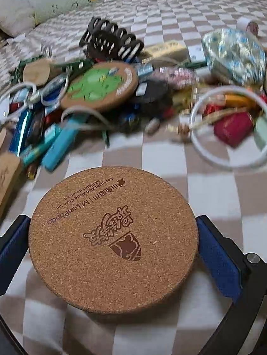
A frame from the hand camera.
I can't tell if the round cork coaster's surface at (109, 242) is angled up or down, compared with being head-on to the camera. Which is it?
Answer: up
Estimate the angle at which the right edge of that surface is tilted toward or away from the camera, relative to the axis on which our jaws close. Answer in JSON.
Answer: {"direction": "toward", "degrees": 4}
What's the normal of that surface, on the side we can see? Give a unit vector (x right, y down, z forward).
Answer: (0.01, -0.66, -0.75)
